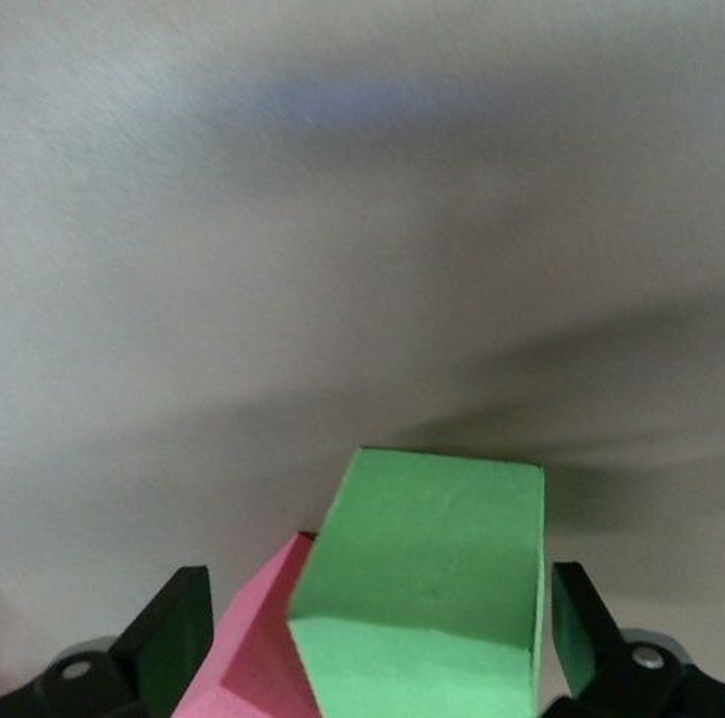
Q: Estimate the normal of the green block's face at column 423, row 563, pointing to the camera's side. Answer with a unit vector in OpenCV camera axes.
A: [-0.16, -0.82, -0.55]
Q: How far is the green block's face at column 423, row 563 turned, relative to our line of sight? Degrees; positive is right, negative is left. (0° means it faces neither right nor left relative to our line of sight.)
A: -7
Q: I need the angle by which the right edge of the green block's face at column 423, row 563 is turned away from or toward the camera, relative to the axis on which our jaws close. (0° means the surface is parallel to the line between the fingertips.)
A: toward the camera by 5 degrees
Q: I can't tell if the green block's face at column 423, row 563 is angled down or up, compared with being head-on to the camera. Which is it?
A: up
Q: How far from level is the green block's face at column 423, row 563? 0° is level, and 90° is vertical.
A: 88 degrees
